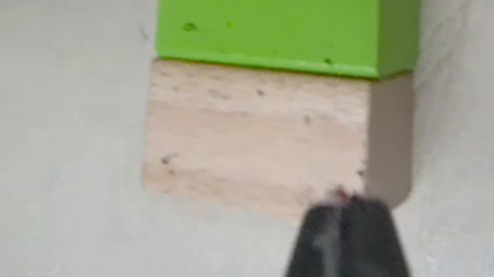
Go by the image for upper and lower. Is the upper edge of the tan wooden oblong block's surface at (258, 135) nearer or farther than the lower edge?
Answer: nearer
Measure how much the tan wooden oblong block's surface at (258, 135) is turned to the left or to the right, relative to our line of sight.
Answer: 30 degrees left
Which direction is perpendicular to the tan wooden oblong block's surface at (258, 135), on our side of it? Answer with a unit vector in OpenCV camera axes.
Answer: x=-0.50, y=0.13, z=-0.85
